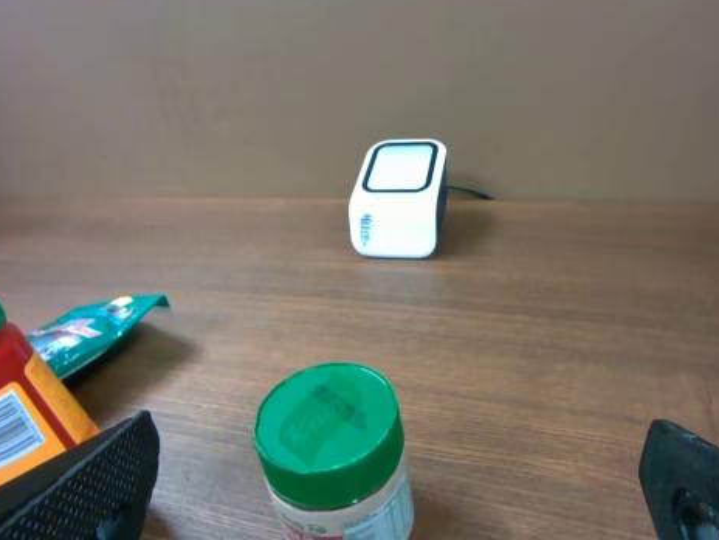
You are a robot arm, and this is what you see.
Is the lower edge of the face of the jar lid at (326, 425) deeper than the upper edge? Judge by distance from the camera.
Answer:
Nope.
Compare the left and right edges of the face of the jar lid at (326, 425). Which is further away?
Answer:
Left.
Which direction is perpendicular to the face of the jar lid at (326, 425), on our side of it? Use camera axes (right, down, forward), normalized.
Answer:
[-0.12, -0.85, -0.51]
